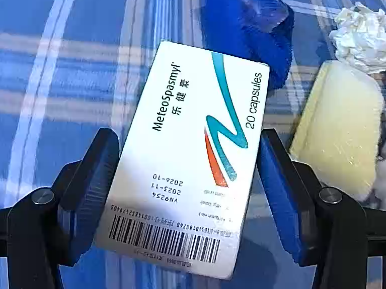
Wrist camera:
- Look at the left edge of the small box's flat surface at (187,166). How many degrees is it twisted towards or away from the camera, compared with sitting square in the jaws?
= Towards the camera by 2°.
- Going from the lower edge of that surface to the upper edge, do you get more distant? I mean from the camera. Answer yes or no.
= Yes.
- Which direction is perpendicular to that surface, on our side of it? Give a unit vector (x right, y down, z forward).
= [0.05, -0.31, -0.95]
